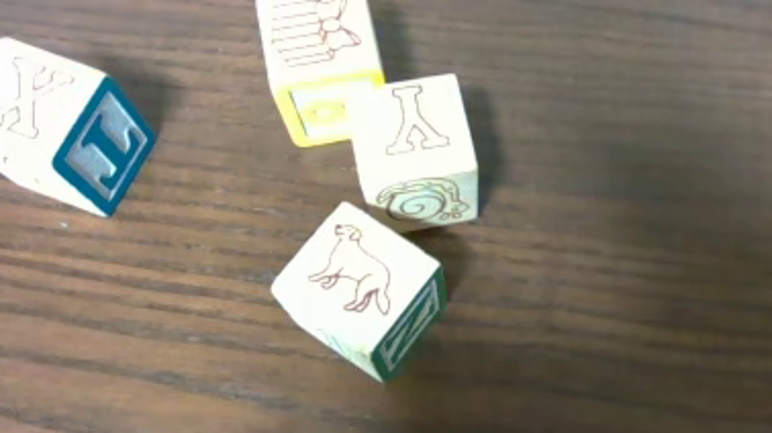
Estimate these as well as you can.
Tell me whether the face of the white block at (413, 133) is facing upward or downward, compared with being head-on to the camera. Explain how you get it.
Normal (right, down, forward): (-0.16, -0.49, -0.86)
Result: up
